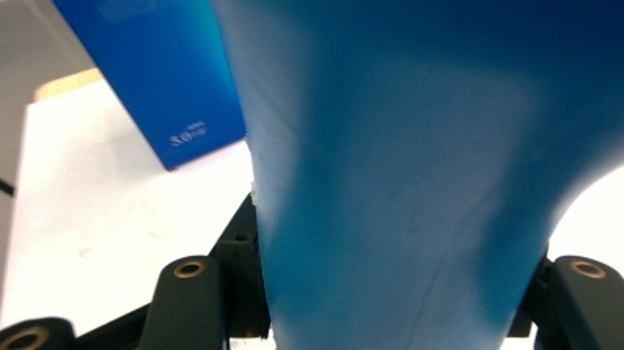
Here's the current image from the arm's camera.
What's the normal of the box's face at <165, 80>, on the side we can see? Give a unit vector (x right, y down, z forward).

[0.43, 0.61, -0.66]

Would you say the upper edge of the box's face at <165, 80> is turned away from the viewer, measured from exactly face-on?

no

